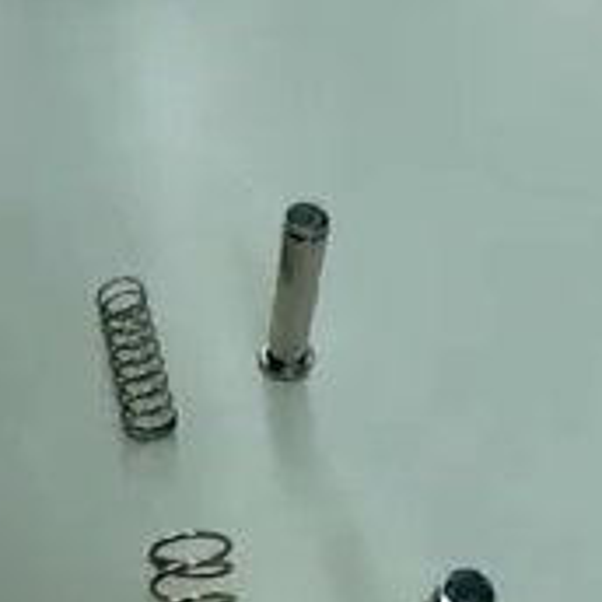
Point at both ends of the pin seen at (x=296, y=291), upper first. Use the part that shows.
(x=308, y=203) and (x=282, y=379)

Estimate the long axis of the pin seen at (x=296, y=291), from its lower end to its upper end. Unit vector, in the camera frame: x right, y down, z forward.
[0.10, -0.65, -0.75]

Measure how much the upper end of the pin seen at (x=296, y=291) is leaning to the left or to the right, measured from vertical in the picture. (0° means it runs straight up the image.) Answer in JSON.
{"direction": "right", "degrees": 8}

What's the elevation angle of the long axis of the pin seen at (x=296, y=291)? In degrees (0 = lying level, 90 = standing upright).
89 degrees

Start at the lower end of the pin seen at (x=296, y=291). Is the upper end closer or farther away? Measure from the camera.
Closer

